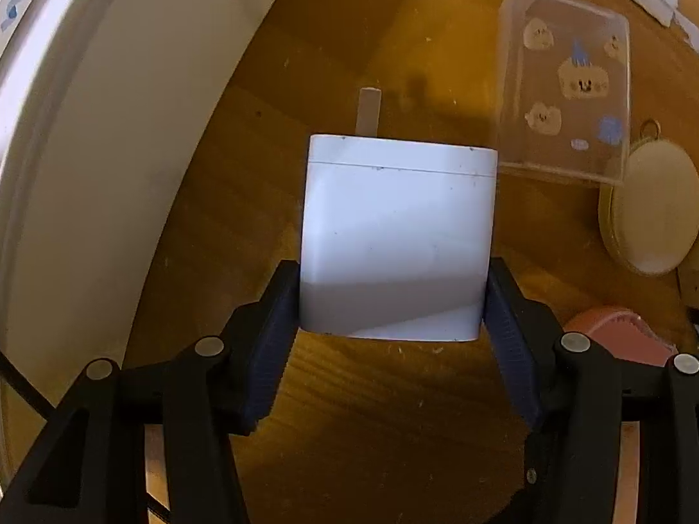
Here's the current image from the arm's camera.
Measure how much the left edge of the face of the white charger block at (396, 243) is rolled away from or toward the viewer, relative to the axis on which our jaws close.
0°
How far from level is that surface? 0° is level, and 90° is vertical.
2°
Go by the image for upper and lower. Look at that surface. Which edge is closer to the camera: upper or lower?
The upper edge
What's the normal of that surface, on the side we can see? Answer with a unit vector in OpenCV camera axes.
(-0.08, 0.21, -0.97)
